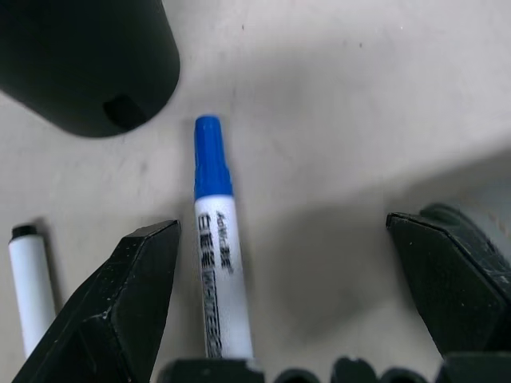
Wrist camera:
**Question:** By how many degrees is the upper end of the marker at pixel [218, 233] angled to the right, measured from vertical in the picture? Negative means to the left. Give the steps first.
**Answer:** Ends: upper [206, 115]; lower [230, 361]
Result: -6

